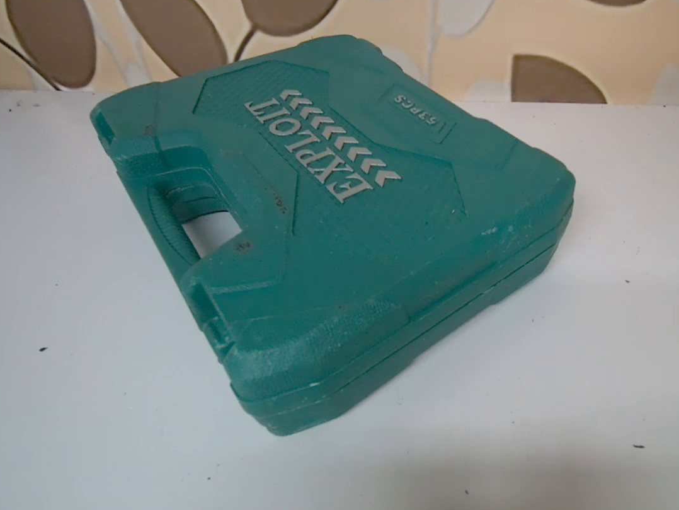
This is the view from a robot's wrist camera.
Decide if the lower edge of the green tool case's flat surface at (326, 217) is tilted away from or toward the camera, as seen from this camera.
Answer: toward
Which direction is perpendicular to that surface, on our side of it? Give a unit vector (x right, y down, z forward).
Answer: (-0.14, -0.72, -0.68)
